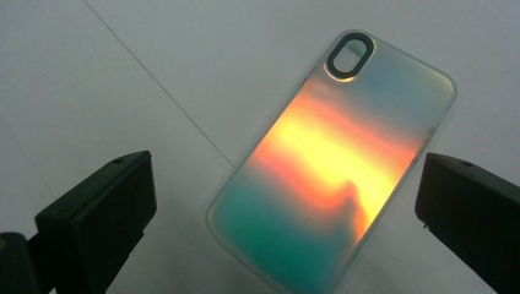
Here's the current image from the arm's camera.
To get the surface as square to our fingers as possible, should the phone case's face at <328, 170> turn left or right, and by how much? Turn it right by 4°
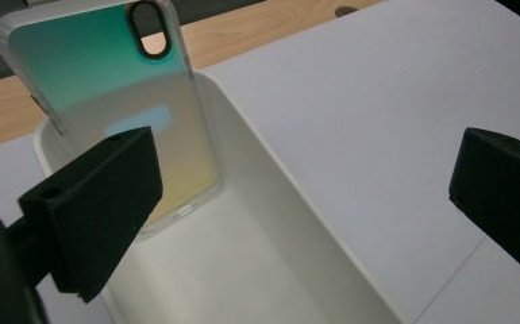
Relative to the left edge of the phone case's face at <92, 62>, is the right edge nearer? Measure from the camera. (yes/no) No
